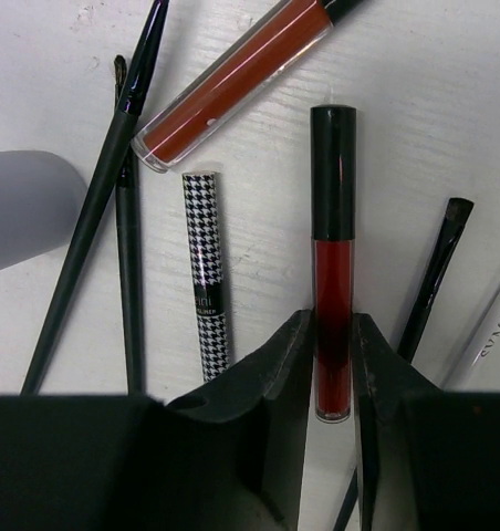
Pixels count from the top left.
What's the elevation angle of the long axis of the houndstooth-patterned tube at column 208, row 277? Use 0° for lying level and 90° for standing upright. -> 1°
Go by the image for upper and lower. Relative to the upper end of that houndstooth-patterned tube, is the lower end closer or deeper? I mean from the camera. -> deeper
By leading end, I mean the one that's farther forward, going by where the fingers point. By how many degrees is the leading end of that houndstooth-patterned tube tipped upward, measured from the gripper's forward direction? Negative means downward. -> 57
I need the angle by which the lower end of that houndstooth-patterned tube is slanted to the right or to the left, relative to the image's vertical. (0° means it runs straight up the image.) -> 5° to the right
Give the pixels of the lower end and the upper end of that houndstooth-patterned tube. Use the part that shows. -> column 217, row 379 and column 199, row 173
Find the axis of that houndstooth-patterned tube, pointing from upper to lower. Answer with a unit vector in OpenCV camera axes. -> (0.05, 0.96, 0.28)
